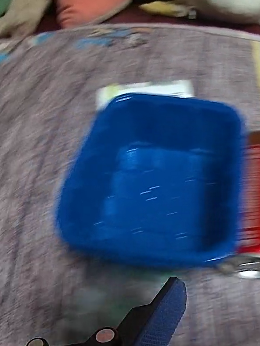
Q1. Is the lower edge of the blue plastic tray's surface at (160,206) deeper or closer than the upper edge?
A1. closer

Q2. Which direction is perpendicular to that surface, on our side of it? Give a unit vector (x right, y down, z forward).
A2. (-0.14, -0.60, -0.79)

